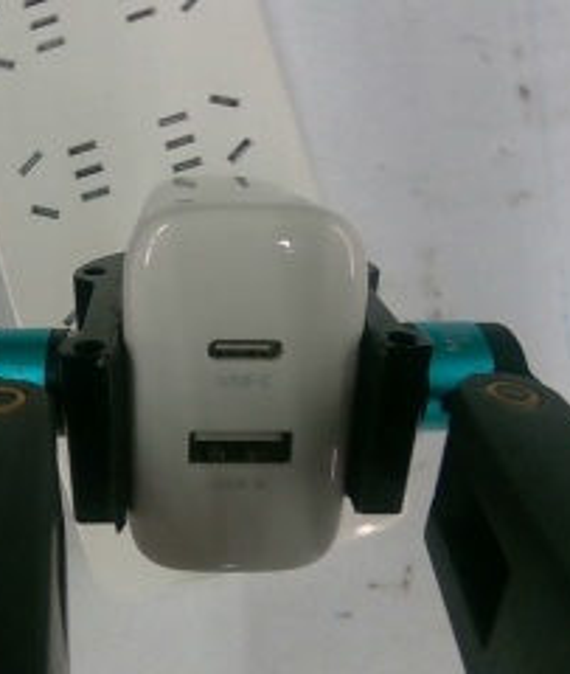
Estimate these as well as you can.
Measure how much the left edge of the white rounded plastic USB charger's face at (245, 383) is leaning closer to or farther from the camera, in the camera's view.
7 degrees closer to the camera

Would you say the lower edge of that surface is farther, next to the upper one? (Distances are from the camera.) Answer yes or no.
yes

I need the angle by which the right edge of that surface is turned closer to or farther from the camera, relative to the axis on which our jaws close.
0 degrees

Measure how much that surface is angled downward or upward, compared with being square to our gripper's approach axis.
4 degrees upward

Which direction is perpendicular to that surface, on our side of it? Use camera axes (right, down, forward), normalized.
[0.18, 0.24, -0.95]

